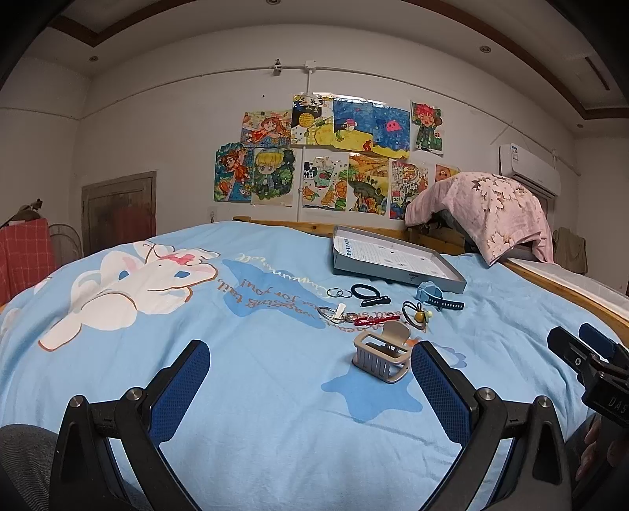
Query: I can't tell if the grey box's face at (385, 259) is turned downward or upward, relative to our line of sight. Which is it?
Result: Upward
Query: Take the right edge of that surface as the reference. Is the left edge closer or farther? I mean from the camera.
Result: Closer
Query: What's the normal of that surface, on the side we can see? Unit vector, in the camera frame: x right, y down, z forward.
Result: [0.20, -0.92, -0.35]
